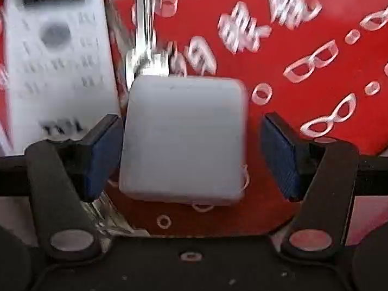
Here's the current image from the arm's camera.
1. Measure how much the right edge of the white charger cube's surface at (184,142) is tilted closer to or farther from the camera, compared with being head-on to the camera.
2° closer
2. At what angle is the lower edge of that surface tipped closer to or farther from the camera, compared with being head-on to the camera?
8° closer
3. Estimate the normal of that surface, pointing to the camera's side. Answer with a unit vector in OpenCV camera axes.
(-0.02, -0.13, -0.99)
